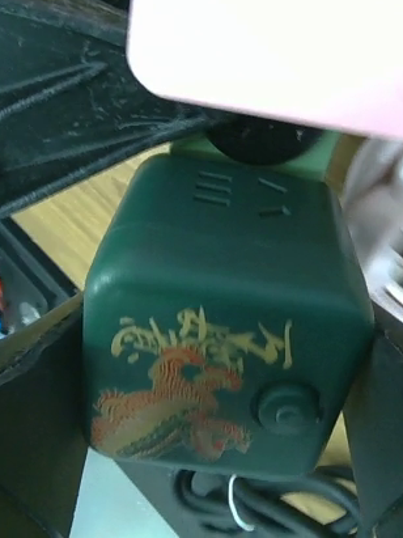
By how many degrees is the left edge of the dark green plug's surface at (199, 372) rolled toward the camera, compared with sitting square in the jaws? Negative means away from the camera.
-1
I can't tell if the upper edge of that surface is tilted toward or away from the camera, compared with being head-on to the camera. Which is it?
toward
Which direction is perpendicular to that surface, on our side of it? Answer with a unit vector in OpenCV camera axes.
[-0.07, 0.50, -0.86]
